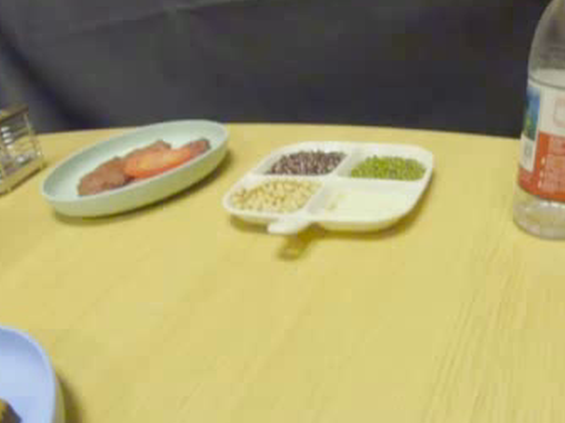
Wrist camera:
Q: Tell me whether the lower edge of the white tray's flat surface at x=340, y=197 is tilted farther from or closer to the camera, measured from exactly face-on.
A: Closer to the camera.
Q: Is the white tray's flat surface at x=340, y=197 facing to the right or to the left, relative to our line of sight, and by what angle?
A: 7 degrees to the left.
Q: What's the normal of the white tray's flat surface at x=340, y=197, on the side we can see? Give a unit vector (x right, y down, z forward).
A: x=-0.13, y=-0.86, z=-0.50
